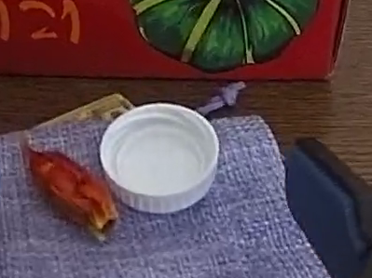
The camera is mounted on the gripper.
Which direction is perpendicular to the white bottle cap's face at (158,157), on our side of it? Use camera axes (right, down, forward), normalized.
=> [0.03, -0.67, -0.74]
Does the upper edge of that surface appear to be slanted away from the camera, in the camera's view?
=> Yes
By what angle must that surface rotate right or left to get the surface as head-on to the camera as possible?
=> 0 deg
